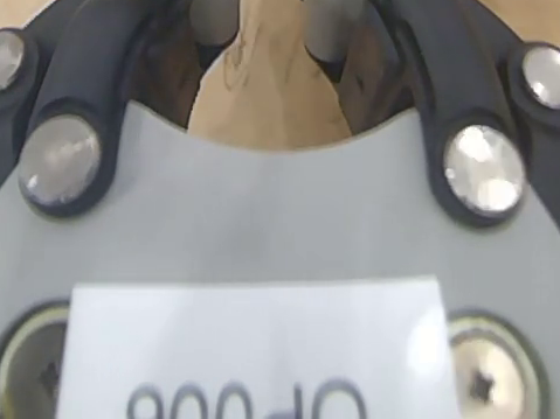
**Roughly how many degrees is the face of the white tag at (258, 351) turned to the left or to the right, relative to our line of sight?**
1° left

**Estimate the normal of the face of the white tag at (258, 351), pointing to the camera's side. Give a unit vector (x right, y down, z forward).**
[0.00, -0.14, -0.99]

